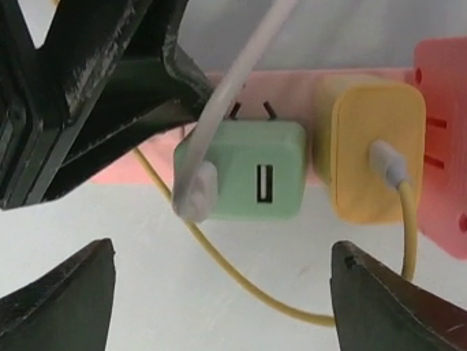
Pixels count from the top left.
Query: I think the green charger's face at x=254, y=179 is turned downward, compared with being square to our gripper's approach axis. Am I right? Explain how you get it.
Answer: Normal (right, down, forward): x=-0.10, y=0.18, z=-0.98
Fingers: x=-0.02, y=-0.77, z=0.64
Result: No
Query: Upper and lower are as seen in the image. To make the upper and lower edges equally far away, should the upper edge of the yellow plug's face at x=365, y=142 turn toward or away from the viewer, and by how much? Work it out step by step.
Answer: Normal (right, down, forward): x=-0.05, y=0.16, z=-0.99
Result: Turn it 6 degrees away from the viewer
